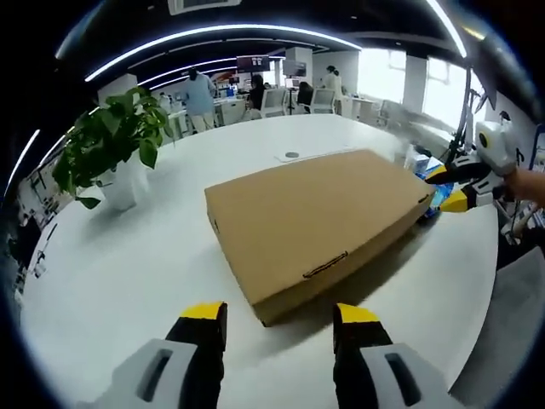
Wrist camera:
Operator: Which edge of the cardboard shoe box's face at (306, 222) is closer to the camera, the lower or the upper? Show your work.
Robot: Normal (right, down, forward): [-0.05, -0.77, -0.64]
Result: the lower edge
